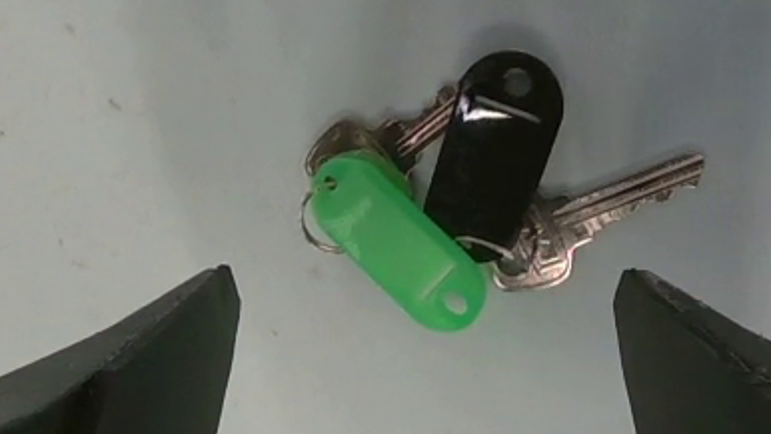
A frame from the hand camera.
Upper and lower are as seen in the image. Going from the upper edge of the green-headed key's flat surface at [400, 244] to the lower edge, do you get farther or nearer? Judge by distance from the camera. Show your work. Normal (right, down, forward): (-0.33, 0.27, -0.90)
Result: farther
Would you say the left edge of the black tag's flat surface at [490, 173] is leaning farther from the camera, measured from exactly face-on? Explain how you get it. Normal (right, down, forward): (-0.39, 0.36, -0.85)
Result: yes
